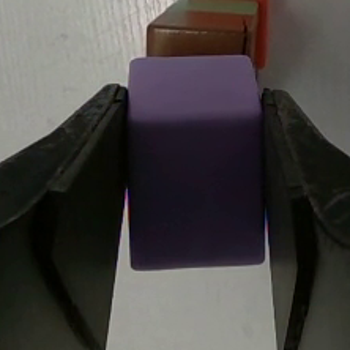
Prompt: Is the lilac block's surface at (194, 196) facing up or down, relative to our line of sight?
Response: down

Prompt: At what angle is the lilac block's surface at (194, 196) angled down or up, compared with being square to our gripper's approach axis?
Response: up by 39°

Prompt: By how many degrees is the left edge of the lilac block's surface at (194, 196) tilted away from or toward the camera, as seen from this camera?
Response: toward the camera by 4°

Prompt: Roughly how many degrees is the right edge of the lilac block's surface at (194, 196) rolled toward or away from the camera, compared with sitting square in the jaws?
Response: away from the camera by 6°

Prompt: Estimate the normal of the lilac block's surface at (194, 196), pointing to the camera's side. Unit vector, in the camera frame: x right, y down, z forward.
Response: x=0.03, y=0.42, z=-0.91

